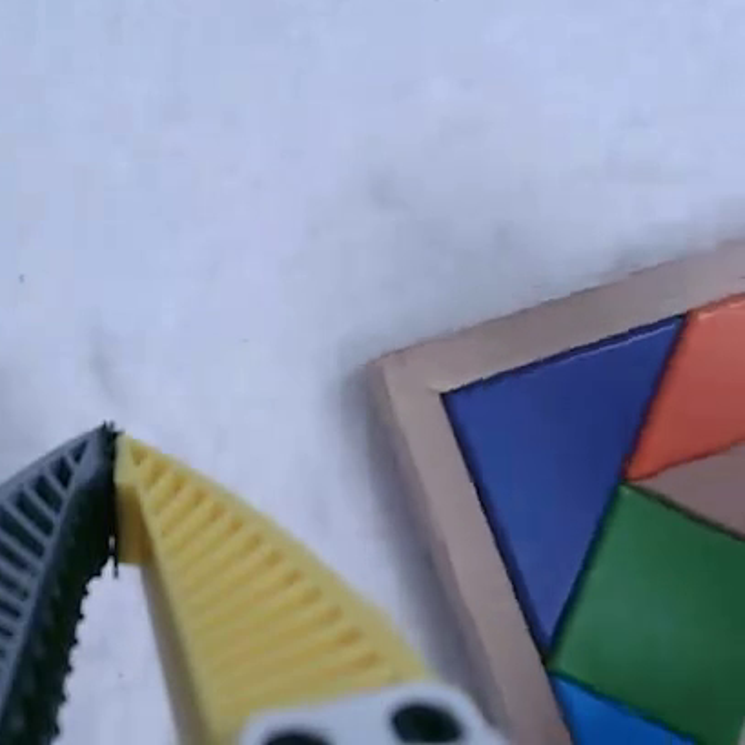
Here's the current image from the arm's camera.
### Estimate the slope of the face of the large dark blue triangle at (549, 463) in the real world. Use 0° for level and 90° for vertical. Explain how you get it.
Normal (right, down, forward): x=0.23, y=-0.12, z=-0.97
Up: x=0.25, y=-0.10, z=-0.96
Result: 2°.

